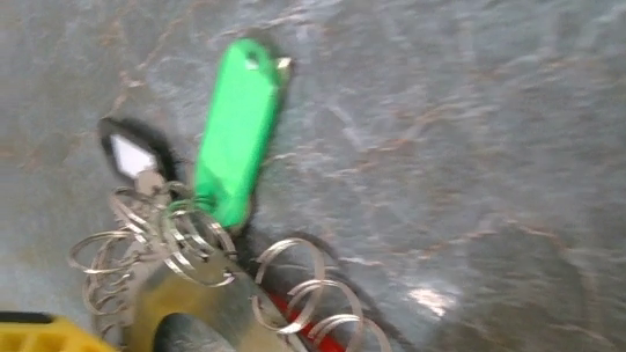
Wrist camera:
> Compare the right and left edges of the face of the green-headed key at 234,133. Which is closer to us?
The right edge.
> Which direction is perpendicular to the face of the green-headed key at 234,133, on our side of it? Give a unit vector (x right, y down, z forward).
(-0.72, 0.07, -0.69)
